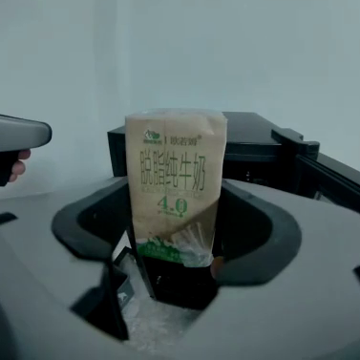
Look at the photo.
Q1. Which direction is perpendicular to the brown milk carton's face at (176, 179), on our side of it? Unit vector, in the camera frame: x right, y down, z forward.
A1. x=-0.09, y=0.46, z=-0.89

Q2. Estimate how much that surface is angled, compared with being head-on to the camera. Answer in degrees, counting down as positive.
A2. 27

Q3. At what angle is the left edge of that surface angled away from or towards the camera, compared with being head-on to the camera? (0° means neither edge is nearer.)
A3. 8° away.

